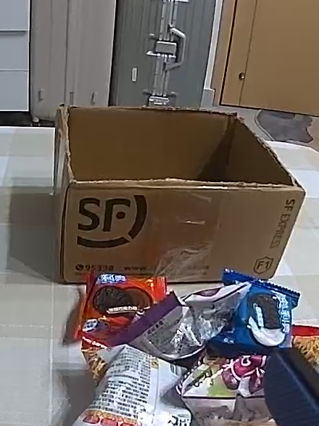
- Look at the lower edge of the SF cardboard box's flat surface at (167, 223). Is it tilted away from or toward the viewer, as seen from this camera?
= Away.
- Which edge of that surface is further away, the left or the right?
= Right.
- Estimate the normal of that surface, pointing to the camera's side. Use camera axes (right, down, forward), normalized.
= [0.20, 0.53, -0.82]
